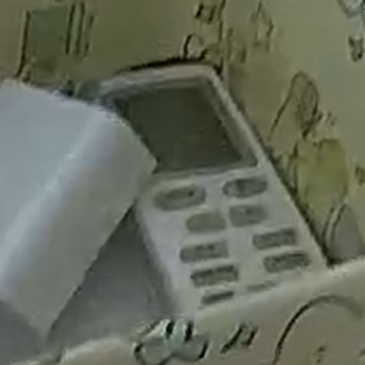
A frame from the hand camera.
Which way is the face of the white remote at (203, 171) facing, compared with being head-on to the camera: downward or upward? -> Up
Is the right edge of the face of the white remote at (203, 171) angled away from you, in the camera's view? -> Yes
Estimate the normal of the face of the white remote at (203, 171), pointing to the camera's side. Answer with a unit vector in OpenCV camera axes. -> (0.10, -0.70, -0.71)
